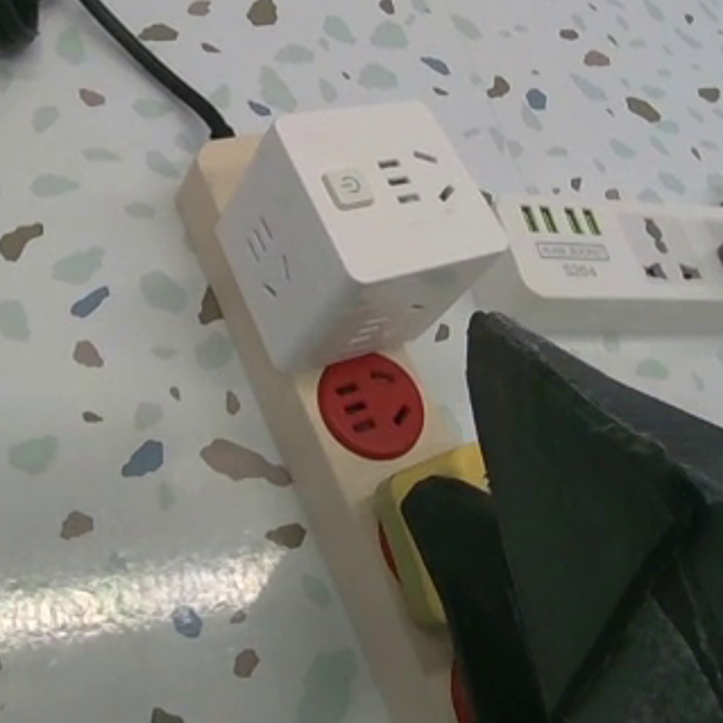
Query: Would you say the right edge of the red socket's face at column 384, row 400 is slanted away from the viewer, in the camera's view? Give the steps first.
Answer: Normal (right, down, forward): [0.40, -0.43, -0.81]
Result: Yes
